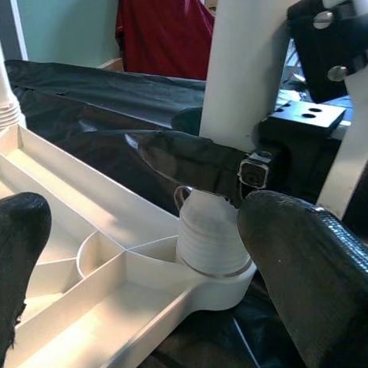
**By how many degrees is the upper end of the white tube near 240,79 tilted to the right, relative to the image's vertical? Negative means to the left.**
13

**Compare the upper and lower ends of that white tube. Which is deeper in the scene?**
Lower

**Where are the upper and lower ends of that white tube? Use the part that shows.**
258,0 and 225,147

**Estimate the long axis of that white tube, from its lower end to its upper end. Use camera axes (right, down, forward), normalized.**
[0.13, -0.86, -0.50]

